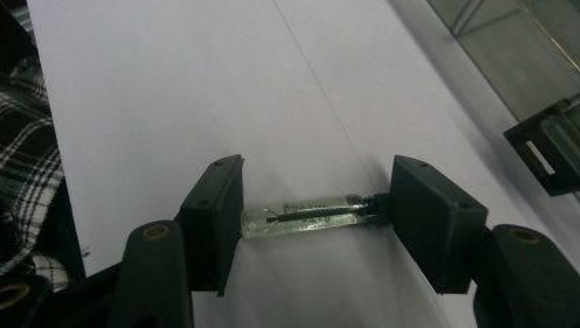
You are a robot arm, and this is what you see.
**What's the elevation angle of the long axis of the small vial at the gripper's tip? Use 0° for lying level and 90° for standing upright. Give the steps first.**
Ends: right 389,206; left 241,223
Axis, left to right (right, down, forward): (0.99, -0.11, 0.02)
Up: (-0.04, -0.27, -0.96)
Result: 2°.

